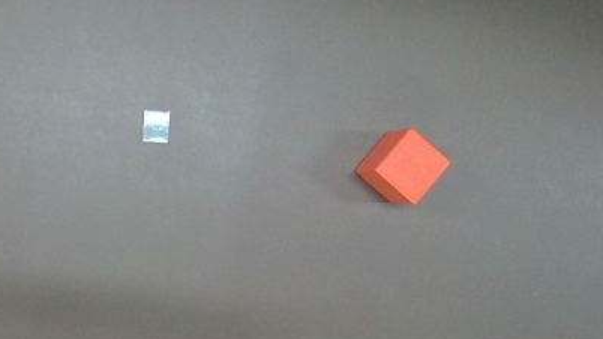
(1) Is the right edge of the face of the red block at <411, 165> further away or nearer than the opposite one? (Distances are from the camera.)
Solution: further away
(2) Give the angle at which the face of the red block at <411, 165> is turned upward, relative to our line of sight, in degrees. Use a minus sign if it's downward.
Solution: -1
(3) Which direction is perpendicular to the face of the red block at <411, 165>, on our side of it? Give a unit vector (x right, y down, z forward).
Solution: [0.27, 0.02, -0.96]
